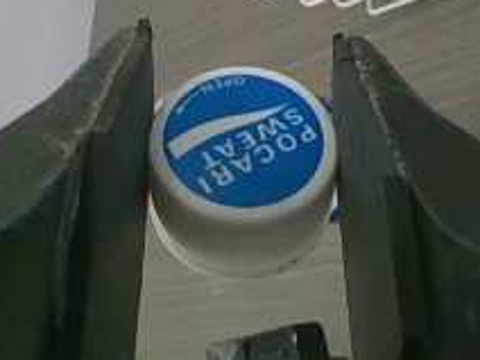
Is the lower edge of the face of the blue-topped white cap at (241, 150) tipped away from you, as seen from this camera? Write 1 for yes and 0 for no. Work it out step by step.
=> Normal (right, down, forward): [0.08, -0.54, -0.83]
Result: 0
